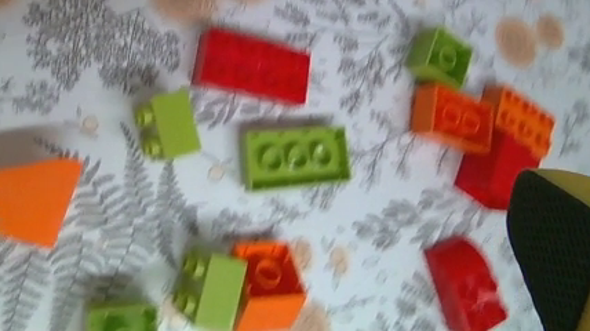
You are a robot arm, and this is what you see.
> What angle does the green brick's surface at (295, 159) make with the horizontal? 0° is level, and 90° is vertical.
2°
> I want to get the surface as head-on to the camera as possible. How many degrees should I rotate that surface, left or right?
turn it left by 28°
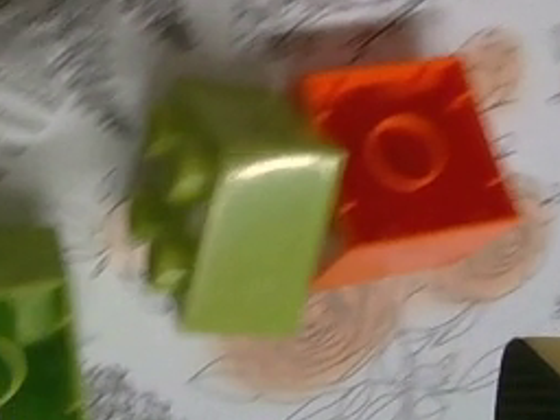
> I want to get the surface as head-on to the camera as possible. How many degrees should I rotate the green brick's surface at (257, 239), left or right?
turn it left by 19°
